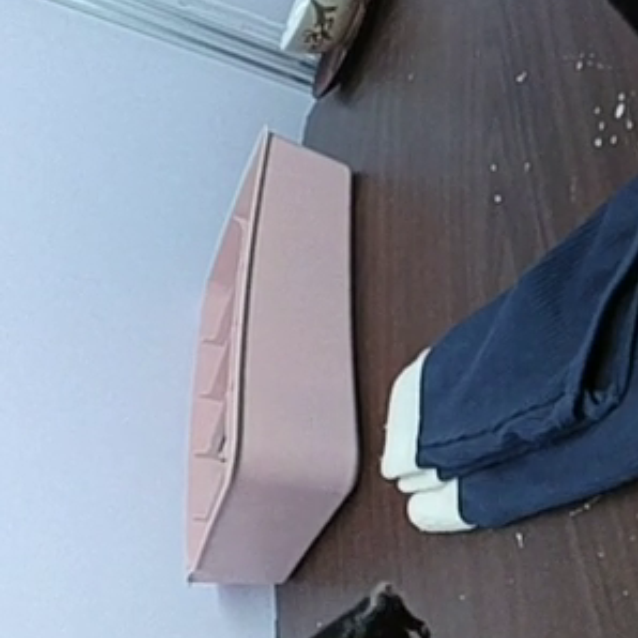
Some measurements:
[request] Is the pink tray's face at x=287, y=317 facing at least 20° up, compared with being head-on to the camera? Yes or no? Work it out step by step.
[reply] Normal (right, down, forward): x=0.41, y=-0.55, z=-0.72
Result: Yes
